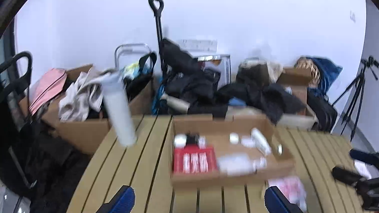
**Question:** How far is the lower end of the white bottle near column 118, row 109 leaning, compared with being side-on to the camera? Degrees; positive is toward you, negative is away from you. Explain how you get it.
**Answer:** Ends: lower column 129, row 146; upper column 110, row 73
Axis, upper to lower (right, down, forward): [-0.02, 0.87, 0.50]
Result: -29

